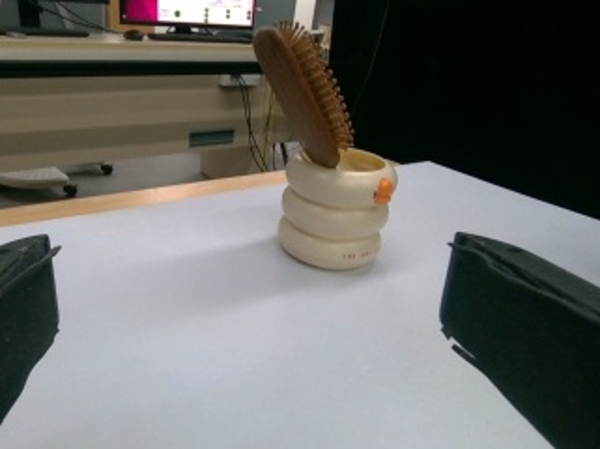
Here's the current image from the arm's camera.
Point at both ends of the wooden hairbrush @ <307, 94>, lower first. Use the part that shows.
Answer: <342, 163> and <270, 22>
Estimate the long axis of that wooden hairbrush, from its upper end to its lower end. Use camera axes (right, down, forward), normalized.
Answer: x=0.45, y=0.78, z=0.43
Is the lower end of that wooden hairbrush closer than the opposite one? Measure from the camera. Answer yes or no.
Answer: no
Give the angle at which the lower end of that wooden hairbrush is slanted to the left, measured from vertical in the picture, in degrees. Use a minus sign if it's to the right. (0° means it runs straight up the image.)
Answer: -27
